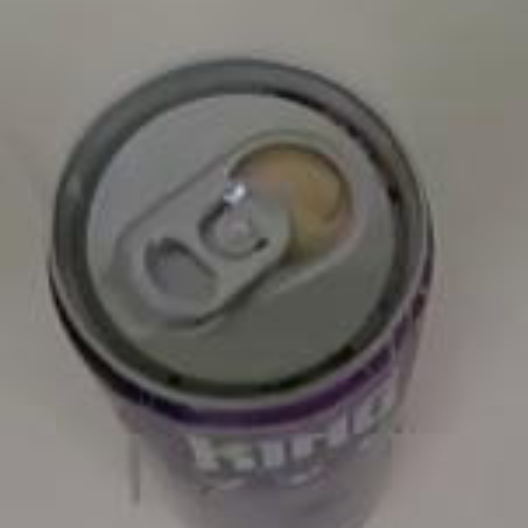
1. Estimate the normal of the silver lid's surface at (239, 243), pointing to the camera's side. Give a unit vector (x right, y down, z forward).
[-0.07, -0.28, -0.96]
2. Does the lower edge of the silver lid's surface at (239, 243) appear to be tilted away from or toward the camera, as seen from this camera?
toward the camera
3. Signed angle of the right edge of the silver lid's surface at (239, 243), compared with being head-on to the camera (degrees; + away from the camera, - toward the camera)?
-5
